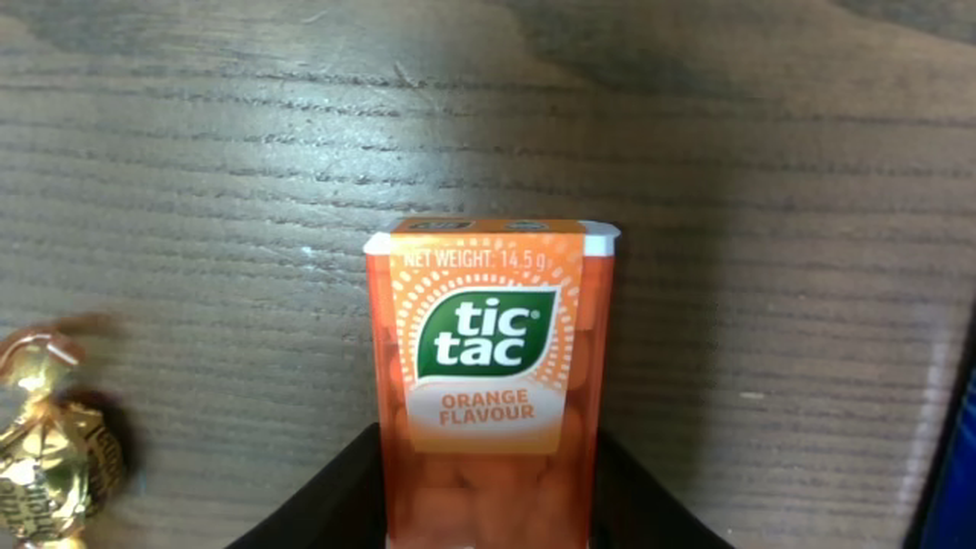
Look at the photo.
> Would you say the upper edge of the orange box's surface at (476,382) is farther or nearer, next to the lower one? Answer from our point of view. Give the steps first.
Normal (right, down, forward): (0.02, 0.22, -0.98)
Result: nearer
